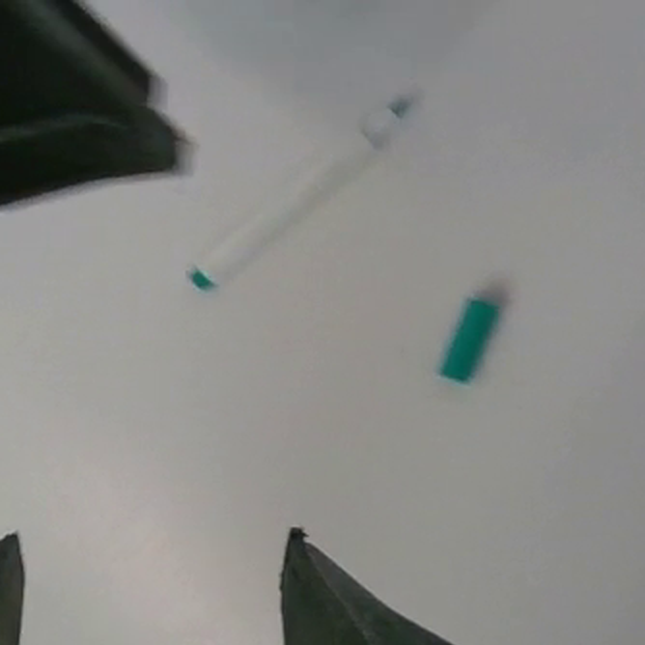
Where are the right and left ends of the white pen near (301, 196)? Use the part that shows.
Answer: (420, 101) and (193, 284)
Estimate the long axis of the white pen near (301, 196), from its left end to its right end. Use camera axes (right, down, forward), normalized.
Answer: x=0.80, y=-0.57, z=-0.18
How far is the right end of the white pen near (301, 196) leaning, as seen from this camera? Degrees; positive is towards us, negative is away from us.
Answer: 7
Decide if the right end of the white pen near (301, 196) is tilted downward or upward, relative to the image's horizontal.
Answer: Up.
